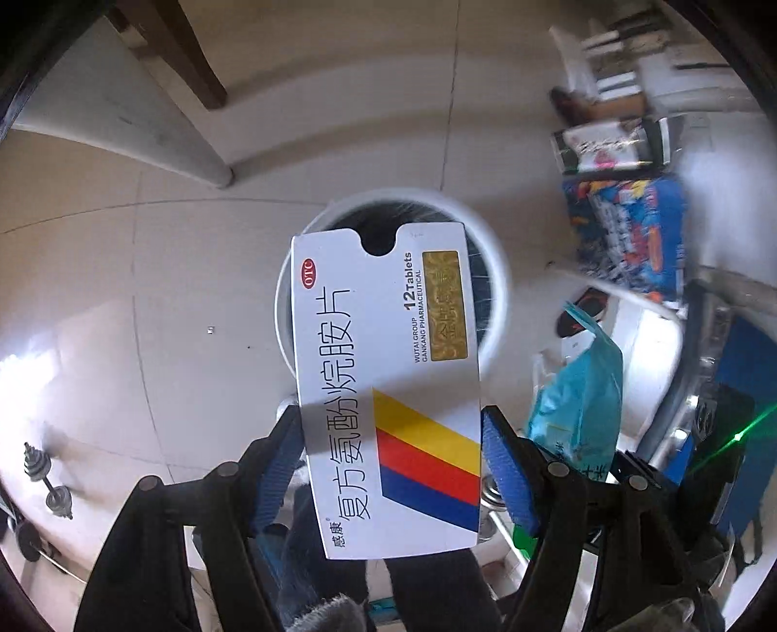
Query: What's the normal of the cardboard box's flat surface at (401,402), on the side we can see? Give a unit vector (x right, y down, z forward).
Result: x=0.03, y=-0.12, z=-0.99
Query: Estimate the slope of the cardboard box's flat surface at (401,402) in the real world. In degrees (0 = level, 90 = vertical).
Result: 25 degrees
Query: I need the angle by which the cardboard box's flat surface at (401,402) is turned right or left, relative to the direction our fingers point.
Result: right by 1 degree
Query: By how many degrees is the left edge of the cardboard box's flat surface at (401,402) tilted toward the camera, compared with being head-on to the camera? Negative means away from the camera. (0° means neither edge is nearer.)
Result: 4
